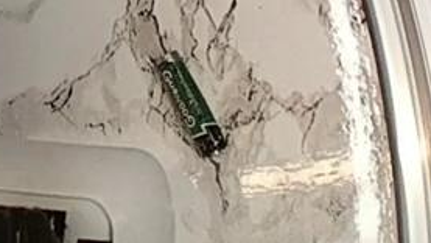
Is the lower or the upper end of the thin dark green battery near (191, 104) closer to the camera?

the lower end

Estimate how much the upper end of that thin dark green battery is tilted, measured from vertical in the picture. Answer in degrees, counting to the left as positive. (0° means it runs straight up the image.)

27

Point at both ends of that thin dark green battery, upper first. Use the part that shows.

(165, 56) and (216, 153)

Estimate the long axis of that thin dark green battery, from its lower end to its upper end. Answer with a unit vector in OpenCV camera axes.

(-0.47, -0.87, 0.12)

